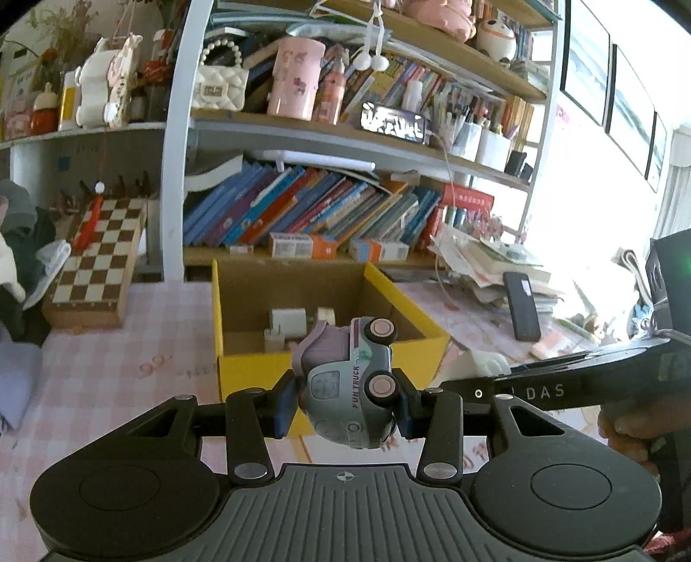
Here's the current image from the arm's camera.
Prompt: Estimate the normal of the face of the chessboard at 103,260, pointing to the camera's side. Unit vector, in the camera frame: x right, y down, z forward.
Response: x=0.32, y=-0.64, z=-0.70

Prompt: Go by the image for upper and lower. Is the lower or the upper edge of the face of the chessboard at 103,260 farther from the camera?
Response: the upper edge

